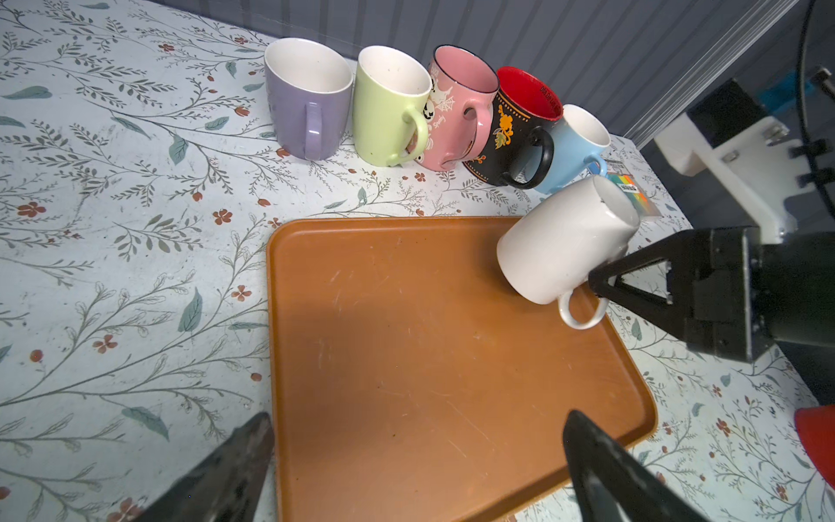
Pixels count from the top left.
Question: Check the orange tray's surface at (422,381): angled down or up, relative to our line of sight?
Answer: Up.

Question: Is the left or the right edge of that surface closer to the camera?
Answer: The left edge.

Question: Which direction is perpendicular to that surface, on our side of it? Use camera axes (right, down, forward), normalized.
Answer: x=0.32, y=-0.52, z=-0.79

